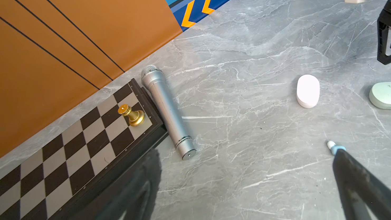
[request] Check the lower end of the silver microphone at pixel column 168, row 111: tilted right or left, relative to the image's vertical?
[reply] right
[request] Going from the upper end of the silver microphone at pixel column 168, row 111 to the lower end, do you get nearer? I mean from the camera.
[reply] yes
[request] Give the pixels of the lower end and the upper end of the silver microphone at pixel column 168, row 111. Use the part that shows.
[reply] column 190, row 158 and column 147, row 65
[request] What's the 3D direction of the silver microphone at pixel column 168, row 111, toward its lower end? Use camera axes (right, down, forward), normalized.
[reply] [0.45, 0.71, -0.55]
